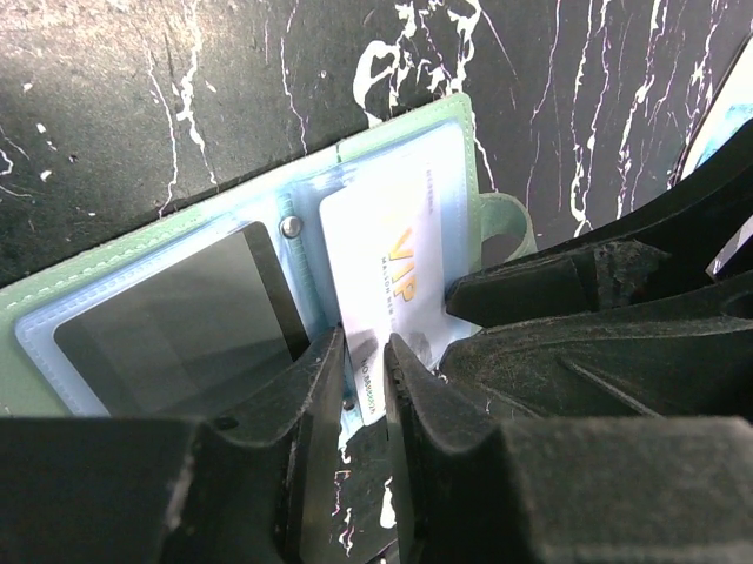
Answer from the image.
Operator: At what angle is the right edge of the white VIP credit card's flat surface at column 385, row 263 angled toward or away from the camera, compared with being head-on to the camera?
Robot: 46 degrees away
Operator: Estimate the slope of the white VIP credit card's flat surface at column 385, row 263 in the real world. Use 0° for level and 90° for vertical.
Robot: 3 degrees
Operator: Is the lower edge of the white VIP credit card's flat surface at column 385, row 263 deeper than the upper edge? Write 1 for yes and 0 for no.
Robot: 1
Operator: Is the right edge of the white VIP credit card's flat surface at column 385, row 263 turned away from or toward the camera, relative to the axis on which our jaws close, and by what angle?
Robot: 43 degrees away
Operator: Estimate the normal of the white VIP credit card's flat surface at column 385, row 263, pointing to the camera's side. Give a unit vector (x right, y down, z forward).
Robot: [0.68, 0.30, -0.67]
